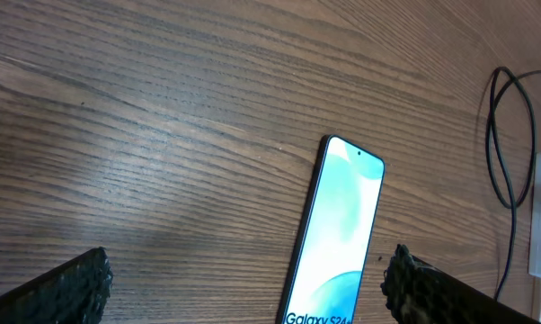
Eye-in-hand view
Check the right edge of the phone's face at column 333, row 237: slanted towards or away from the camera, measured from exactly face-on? Away
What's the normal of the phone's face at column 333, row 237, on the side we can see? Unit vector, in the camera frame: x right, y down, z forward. (0.53, -0.01, -0.85)
